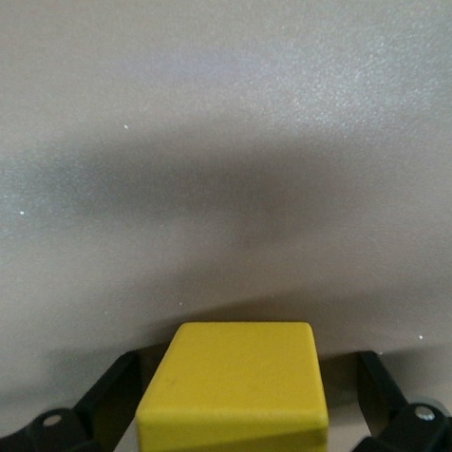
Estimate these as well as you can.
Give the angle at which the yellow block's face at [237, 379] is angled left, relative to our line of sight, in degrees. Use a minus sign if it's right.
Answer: 5
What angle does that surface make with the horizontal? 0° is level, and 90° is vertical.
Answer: 85°.
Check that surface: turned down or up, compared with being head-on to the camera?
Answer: Up.
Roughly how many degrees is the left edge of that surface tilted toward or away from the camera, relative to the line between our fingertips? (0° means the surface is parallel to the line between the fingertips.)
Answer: 0°.
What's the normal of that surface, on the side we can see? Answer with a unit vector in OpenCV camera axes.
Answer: [-0.06, -0.95, -0.30]
